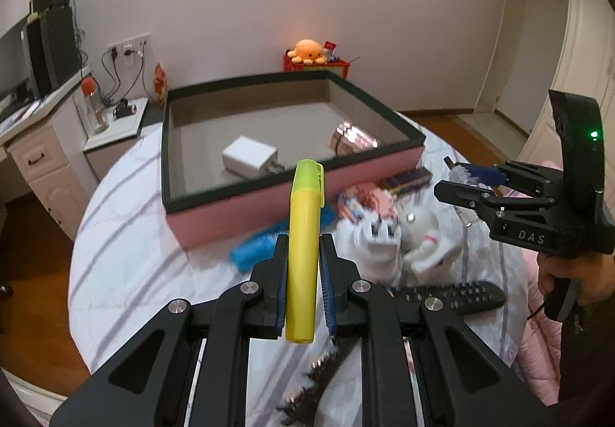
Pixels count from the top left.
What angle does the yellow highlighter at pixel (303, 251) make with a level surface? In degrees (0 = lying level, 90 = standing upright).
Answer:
10 degrees
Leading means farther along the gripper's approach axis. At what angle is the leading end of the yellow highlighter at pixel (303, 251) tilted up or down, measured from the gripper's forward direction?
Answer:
39 degrees up
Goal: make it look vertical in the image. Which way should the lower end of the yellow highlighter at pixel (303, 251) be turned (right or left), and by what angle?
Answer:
turn it 3 degrees right
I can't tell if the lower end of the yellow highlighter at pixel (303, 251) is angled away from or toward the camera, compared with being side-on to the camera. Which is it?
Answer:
toward
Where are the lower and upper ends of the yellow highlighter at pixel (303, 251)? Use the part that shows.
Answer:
(298, 343) and (308, 159)
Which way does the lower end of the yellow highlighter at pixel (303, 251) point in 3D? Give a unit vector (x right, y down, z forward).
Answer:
x=-0.04, y=0.88, z=-0.47
